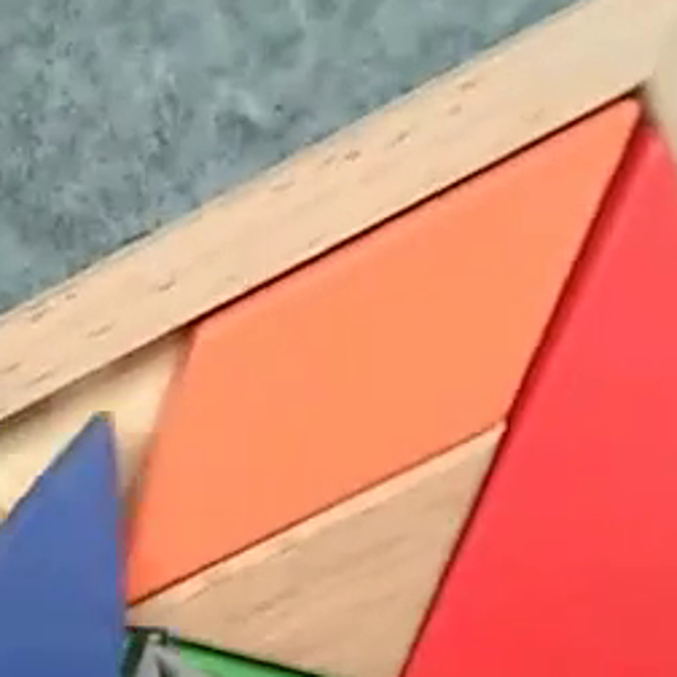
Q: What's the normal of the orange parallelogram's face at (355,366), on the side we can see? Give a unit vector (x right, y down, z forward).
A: (0.22, 0.17, -0.96)
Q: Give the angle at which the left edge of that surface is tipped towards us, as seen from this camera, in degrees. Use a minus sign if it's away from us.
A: 14
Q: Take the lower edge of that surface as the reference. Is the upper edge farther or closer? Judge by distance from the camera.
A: closer
